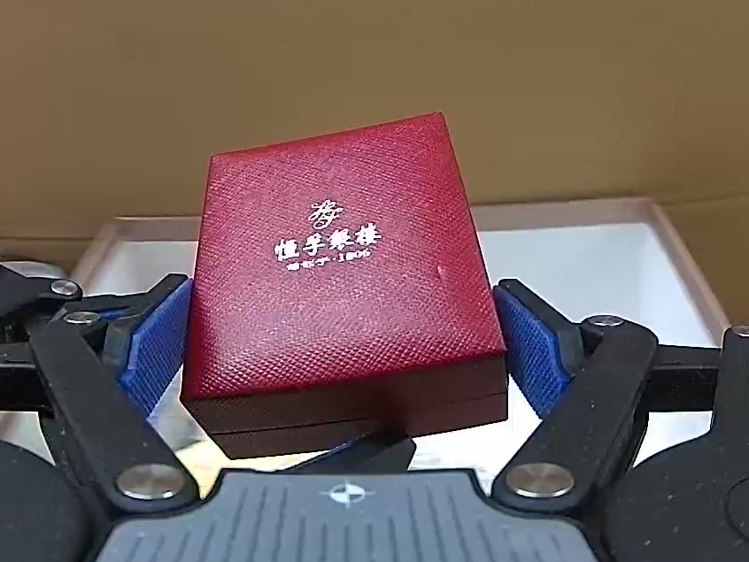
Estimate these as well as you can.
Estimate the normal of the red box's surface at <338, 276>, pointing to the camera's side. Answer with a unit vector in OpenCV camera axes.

(-0.15, -0.56, -0.81)

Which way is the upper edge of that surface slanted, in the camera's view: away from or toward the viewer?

away

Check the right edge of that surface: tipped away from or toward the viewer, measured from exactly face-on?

toward

